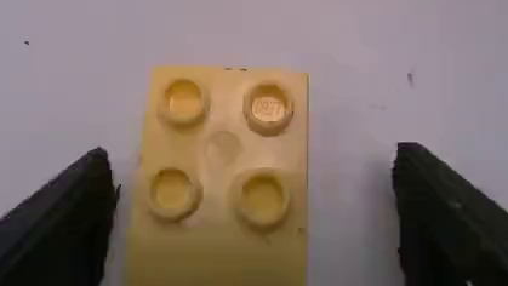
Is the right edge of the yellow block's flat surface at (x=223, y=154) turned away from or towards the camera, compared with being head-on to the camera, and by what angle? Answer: Towards by 7°.
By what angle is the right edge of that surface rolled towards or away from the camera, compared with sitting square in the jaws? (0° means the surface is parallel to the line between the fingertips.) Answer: Towards by 4°.
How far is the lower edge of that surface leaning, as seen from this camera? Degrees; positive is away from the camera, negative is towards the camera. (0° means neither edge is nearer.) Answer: -2
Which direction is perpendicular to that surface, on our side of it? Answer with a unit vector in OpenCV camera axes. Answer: (-0.07, -0.06, -1.00)
